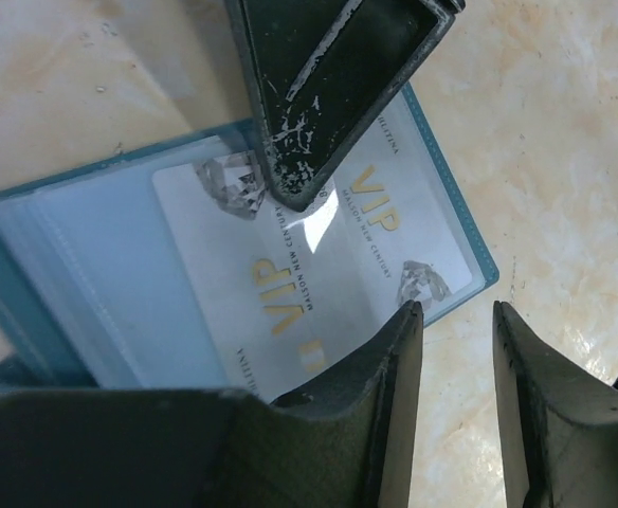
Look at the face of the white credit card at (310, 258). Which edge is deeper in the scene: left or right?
right
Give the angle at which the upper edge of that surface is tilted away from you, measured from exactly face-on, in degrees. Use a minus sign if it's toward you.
3
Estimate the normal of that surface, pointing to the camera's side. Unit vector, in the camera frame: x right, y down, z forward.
[0.29, -0.06, -0.95]
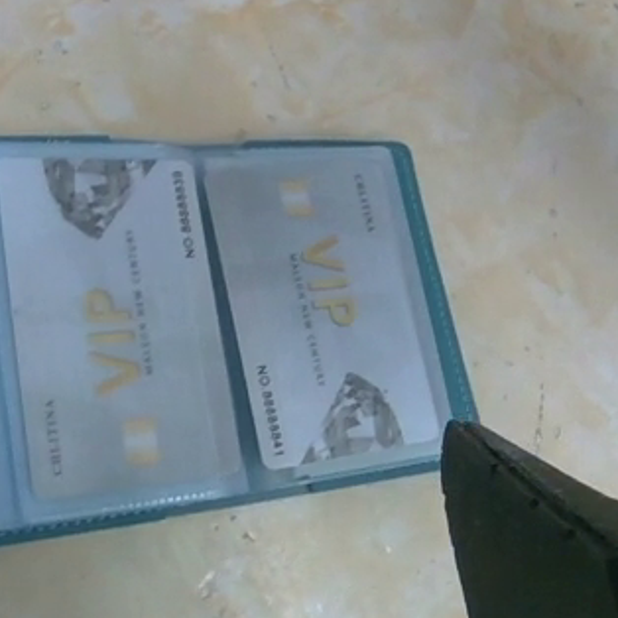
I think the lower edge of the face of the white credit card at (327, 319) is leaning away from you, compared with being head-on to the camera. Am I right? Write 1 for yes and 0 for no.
0
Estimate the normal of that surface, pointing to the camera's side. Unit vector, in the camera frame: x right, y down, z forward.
[0.40, -0.28, -0.87]
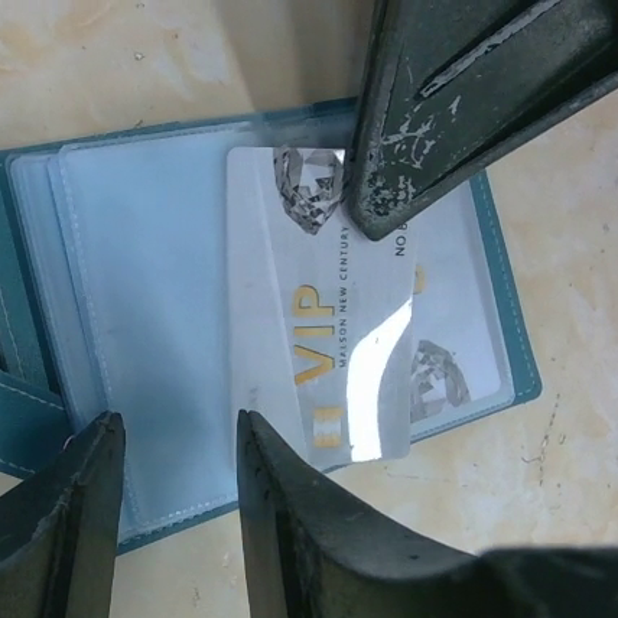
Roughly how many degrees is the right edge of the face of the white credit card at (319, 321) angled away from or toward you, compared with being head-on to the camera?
away by 31°
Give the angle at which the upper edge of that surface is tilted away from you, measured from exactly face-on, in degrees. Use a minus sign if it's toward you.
0
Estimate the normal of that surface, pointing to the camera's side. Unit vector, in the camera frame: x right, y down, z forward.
[0.50, -0.02, -0.86]
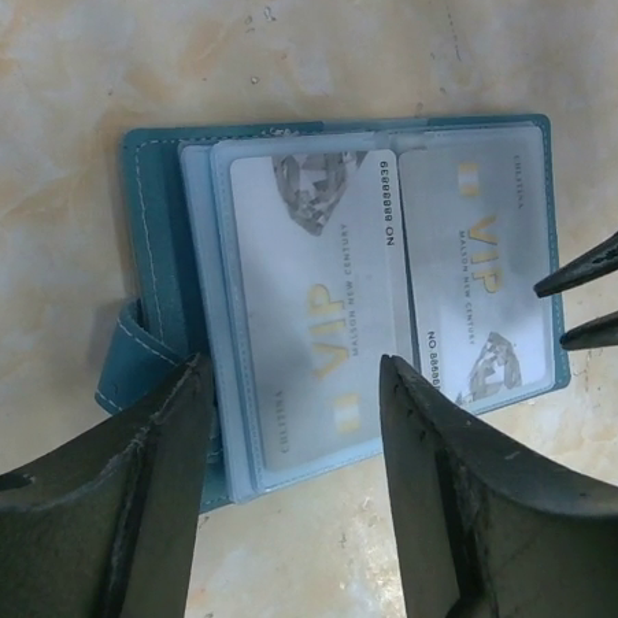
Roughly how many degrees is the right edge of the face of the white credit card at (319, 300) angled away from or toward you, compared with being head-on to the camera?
away by 33°
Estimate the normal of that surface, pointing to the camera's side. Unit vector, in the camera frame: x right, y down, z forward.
[0.53, 0.10, -0.84]
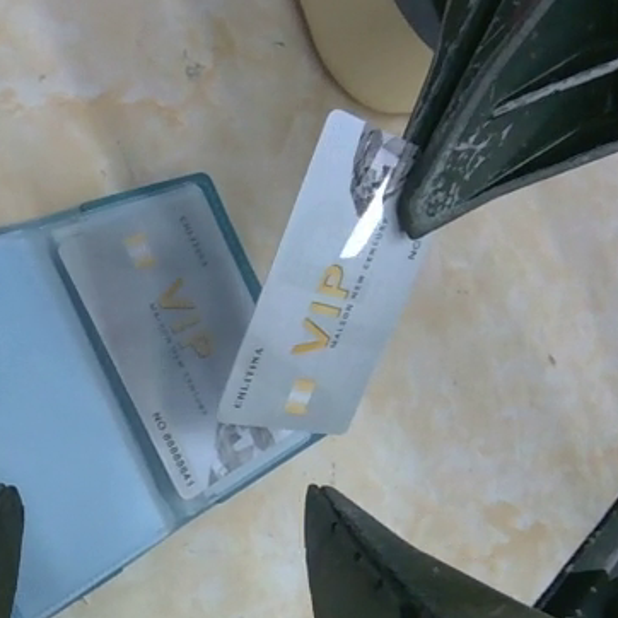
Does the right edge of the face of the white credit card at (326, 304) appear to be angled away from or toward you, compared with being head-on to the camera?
away
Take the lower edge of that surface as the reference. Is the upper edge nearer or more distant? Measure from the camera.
nearer
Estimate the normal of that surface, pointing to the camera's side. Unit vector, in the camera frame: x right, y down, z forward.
[0.56, 0.32, -0.76]
